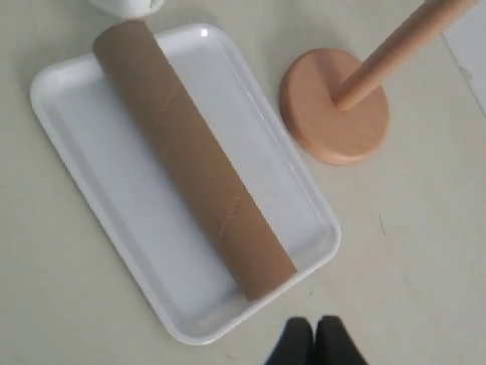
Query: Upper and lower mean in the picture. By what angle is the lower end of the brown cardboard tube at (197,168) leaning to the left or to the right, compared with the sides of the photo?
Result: 32 degrees to the right.
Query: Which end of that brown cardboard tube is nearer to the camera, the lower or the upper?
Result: The lower end.
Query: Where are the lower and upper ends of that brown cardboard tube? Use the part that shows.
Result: (273,290) and (110,28)
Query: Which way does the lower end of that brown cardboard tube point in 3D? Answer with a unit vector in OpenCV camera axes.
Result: (0.51, 0.85, -0.10)
